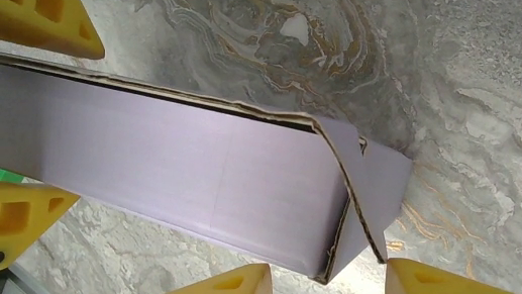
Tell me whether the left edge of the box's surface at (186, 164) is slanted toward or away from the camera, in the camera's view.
Away.

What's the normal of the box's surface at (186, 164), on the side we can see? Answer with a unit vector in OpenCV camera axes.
[-0.43, 0.01, -0.90]

